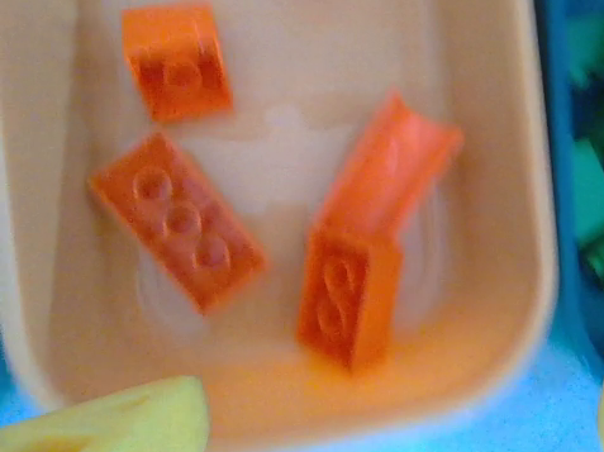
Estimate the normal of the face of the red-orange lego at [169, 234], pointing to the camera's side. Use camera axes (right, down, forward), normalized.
(-0.03, 0.14, -0.99)
